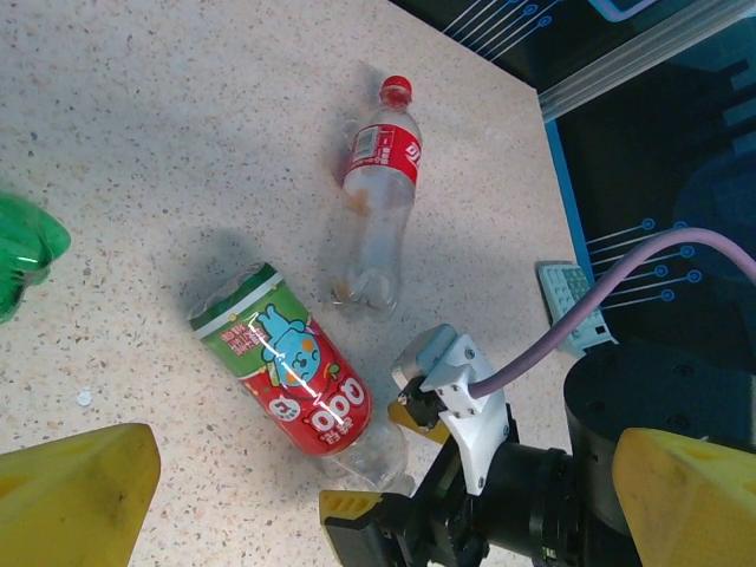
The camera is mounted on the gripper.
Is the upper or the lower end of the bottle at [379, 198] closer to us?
Lower.
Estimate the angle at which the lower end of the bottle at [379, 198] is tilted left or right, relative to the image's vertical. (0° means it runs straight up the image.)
10° left.
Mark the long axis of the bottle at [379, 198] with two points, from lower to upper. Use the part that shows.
[360, 311] and [401, 76]
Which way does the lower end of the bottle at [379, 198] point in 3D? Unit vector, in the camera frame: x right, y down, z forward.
[-0.15, 0.92, -0.37]
